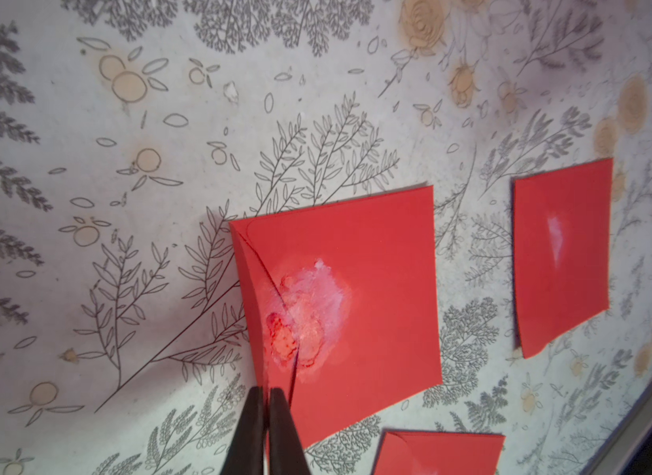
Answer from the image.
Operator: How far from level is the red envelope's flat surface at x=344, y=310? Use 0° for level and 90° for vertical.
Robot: 3 degrees.
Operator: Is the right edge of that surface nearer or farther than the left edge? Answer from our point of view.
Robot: Farther.
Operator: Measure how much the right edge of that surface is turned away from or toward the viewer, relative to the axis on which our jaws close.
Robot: Away by 21 degrees.
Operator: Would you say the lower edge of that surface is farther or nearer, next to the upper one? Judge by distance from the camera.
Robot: Farther.
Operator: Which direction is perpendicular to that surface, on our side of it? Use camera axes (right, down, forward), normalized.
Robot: x=0.53, y=0.09, z=-0.84
